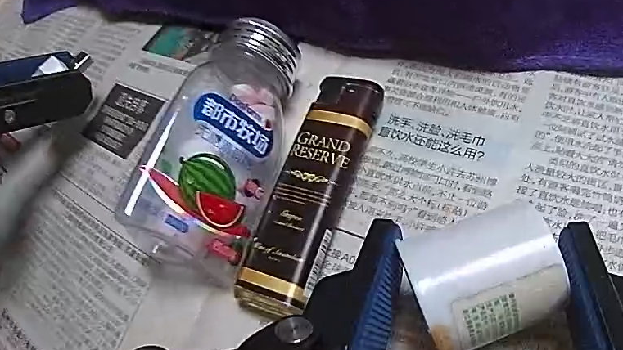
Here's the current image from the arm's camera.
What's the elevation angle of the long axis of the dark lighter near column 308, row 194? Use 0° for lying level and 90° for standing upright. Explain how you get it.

Ends: upper column 363, row 76; lower column 259, row 313
Axis, lower to upper (right, down, forward): x=0.40, y=-0.84, z=0.36
Up: x=-0.34, y=-0.49, z=-0.80
Result: 1°

